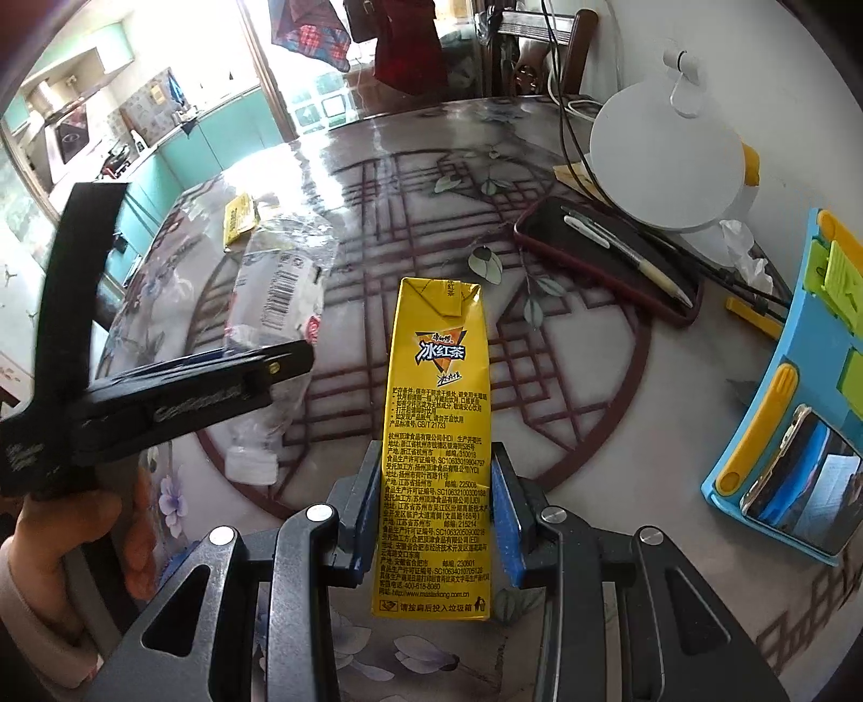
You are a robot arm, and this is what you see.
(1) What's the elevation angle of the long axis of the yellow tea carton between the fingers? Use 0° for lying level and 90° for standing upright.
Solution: 3 degrees
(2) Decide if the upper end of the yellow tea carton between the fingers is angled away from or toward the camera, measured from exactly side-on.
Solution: away
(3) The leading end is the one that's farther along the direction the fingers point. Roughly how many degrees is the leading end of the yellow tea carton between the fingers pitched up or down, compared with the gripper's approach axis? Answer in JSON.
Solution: {"direction": "up", "degrees": 50}
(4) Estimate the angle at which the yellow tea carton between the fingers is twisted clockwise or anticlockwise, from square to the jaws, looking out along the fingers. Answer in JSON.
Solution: {"direction": "clockwise", "degrees": 1}
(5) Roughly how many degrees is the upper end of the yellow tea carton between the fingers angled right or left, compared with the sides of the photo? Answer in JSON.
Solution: {"direction": "right", "degrees": 1}
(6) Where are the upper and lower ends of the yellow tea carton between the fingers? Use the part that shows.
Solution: (439, 278) and (433, 621)
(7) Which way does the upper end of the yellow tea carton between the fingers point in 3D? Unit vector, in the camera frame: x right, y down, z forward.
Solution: (0.02, -0.89, 0.46)
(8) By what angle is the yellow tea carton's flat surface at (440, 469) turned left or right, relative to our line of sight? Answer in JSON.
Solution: {"direction": "right", "degrees": 5}
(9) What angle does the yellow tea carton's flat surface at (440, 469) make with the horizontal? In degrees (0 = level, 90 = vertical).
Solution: 12 degrees
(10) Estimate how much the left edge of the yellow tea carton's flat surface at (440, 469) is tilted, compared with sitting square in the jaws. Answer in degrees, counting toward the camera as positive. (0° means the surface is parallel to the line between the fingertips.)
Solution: 3
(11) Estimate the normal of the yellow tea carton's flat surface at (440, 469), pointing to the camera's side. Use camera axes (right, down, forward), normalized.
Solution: (0.06, -0.46, -0.89)
